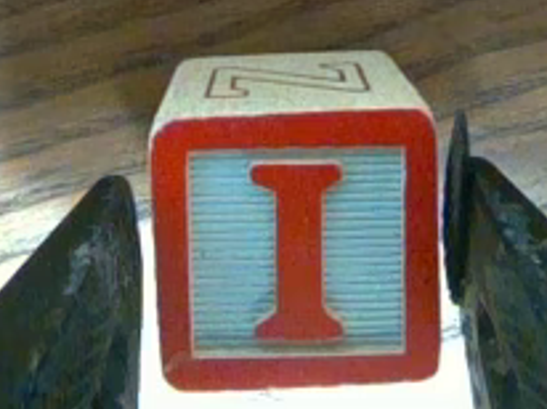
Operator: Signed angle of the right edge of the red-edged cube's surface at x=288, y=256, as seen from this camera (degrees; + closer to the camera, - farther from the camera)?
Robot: 0
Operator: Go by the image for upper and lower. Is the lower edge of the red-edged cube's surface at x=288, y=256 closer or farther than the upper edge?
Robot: farther
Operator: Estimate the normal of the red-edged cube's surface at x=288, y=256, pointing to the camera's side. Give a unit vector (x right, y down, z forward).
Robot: (-0.02, 0.34, -0.94)
